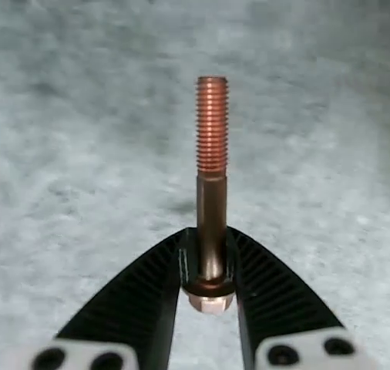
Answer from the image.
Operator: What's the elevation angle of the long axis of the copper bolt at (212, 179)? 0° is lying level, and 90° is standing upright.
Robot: 11 deg
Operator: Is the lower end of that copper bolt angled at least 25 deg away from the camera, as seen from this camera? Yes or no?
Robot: no
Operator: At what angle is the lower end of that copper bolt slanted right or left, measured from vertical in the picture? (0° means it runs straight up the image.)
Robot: 0 deg
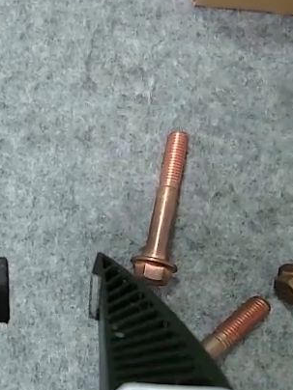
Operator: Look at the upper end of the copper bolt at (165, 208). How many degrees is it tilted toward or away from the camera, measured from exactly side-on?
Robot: away from the camera by 21 deg
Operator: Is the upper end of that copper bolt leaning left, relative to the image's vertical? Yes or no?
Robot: no
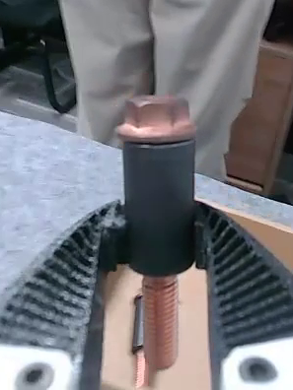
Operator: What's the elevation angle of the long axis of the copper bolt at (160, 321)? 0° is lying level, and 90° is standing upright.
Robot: 76 deg
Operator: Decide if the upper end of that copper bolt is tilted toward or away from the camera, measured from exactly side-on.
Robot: toward the camera
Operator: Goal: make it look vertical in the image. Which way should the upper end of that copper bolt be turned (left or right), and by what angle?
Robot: turn it right by 2 deg
